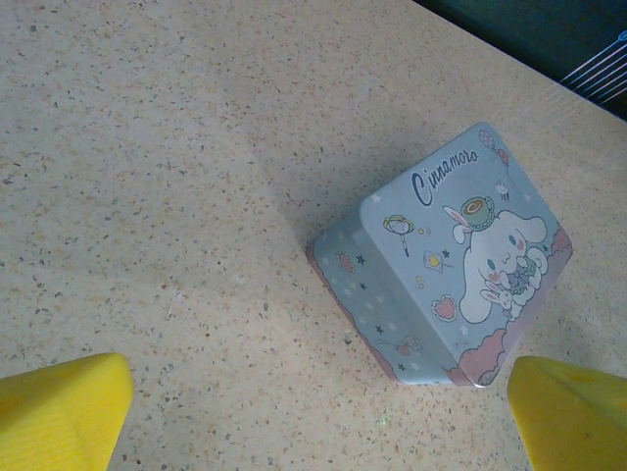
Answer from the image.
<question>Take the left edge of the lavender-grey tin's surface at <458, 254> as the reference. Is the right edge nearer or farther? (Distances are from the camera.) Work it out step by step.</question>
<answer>Normal (right, down, forward): x=0.44, y=-0.33, z=-0.83
Result: Farther</answer>
